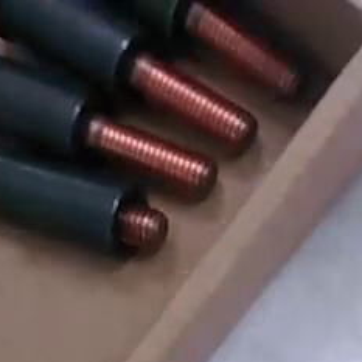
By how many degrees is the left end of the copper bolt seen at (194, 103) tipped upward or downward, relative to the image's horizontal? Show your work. Ends: left (131, 68); right (254, 136)
Result: up by 29 deg
